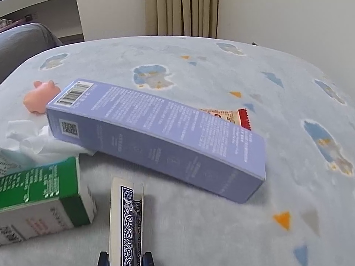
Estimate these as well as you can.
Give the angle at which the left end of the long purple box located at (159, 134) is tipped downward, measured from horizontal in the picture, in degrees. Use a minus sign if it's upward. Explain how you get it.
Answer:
Ends: left (48, 101); right (264, 181)
Result: -20
